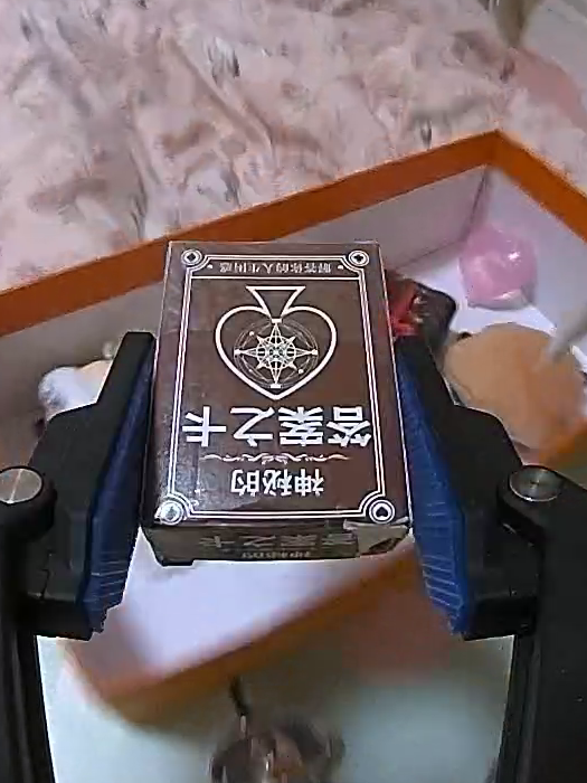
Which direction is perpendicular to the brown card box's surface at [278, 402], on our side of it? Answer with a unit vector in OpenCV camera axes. [0.09, -0.42, -0.90]
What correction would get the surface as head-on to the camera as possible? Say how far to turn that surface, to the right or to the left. turn it to the left by 5 degrees
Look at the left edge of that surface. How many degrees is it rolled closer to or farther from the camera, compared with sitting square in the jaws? closer to the camera by 3 degrees
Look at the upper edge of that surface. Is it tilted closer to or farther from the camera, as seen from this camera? farther from the camera
